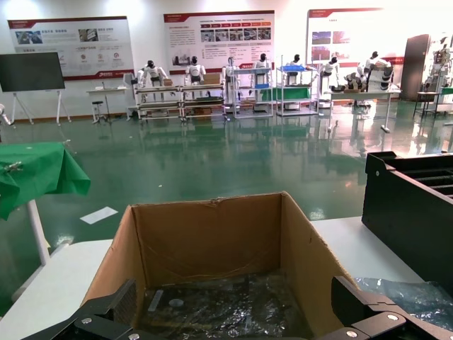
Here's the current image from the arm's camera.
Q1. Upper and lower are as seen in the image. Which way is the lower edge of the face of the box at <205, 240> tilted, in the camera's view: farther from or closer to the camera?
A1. Farther

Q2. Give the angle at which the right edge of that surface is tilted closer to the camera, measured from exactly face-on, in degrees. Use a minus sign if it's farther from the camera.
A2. -2

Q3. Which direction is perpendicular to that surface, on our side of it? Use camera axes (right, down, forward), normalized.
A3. [0.09, 0.28, -0.96]

